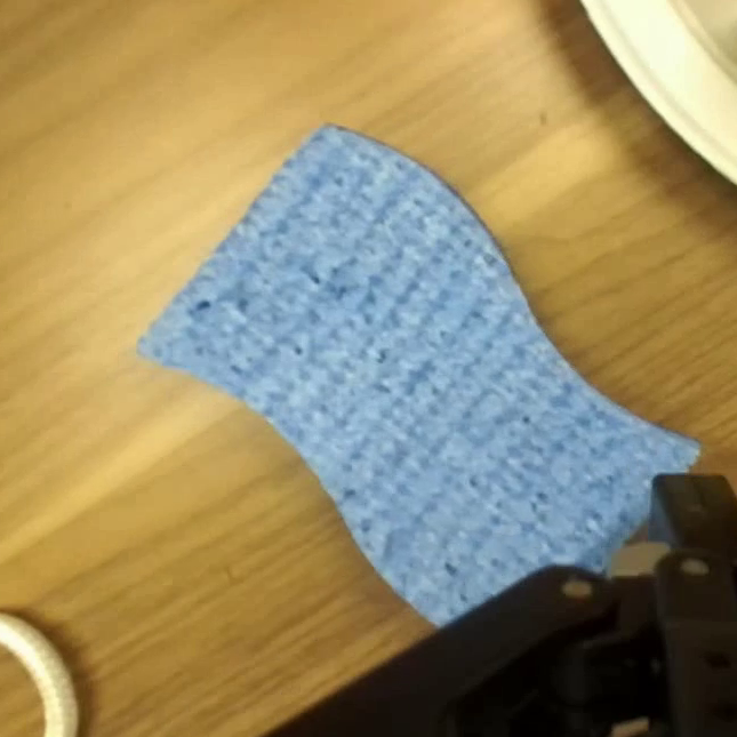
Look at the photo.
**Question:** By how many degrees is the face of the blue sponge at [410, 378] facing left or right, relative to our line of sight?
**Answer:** left by 6 degrees

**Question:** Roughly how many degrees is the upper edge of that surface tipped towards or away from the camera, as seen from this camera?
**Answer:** away by 1 degree

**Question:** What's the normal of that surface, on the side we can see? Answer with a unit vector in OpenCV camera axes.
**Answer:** [-0.15, -0.04, -0.99]

